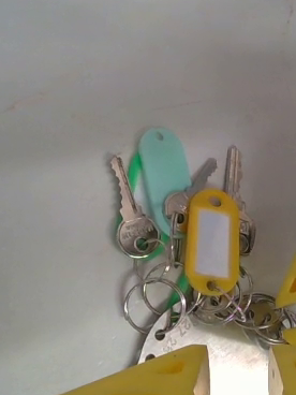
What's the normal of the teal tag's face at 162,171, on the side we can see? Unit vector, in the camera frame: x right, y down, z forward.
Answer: [0.33, -0.21, -0.92]
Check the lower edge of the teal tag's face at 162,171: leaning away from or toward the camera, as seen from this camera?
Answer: Toward
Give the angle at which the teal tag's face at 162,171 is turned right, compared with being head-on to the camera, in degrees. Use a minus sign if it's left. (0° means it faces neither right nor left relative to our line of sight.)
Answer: 22
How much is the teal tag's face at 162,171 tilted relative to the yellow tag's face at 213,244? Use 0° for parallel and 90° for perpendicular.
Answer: 14°
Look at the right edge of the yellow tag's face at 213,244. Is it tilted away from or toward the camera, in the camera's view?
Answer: Away
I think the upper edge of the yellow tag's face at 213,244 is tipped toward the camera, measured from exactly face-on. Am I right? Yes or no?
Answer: No
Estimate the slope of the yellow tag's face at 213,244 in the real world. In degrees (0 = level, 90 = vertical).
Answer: 16°
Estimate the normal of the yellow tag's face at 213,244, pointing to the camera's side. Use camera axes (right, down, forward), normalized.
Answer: [0.20, -0.42, -0.88]
